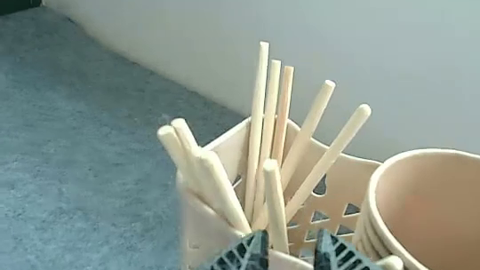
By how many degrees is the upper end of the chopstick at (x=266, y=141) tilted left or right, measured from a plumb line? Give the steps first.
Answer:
Ends: upper (x=277, y=60); lower (x=255, y=220)
Axis, lower to upper (right, down, forward): (0.09, -0.90, -0.43)
Up: (0.12, -0.82, -0.56)
Result: left by 3°
